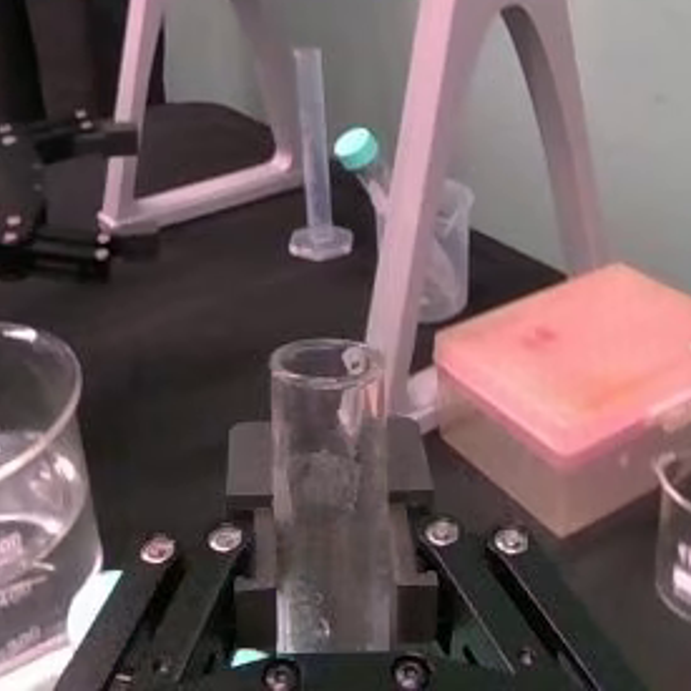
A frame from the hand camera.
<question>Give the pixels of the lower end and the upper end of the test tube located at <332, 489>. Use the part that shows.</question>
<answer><329, 654> and <334, 340></answer>
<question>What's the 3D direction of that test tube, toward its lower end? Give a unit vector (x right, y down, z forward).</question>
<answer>(-0.02, 0.99, 0.12)</answer>
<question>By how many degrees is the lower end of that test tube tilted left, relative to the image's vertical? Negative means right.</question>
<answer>1</answer>
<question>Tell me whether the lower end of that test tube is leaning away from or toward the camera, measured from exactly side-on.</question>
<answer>Away.</answer>
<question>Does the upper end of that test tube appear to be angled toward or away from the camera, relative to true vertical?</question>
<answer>Away.</answer>
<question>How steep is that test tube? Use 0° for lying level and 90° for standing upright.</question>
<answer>64°.</answer>
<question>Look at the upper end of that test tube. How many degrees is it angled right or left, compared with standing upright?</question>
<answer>Right by 6°.</answer>
